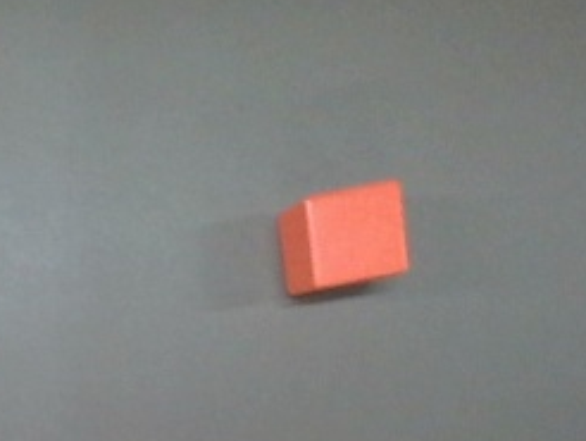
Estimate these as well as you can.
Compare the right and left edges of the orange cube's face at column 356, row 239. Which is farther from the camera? right
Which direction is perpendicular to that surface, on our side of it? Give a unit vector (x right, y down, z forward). [0.29, -0.13, -0.95]
